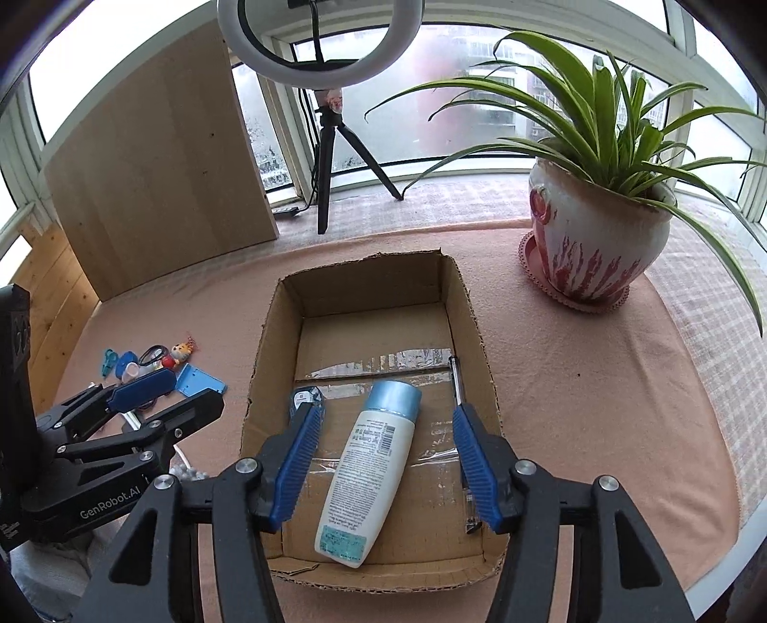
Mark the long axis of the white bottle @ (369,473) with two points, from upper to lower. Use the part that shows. (398,380) and (338,563)
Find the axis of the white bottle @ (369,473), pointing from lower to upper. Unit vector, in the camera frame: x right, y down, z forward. [0.28, -0.73, 0.62]
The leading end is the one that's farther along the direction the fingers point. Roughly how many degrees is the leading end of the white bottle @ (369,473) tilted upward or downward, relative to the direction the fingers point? 39 deg up
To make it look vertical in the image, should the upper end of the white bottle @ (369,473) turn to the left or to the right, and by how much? Turn it 18 deg left
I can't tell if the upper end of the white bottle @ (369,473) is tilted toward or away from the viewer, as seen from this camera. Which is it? Away
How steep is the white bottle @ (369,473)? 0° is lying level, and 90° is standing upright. 2 deg
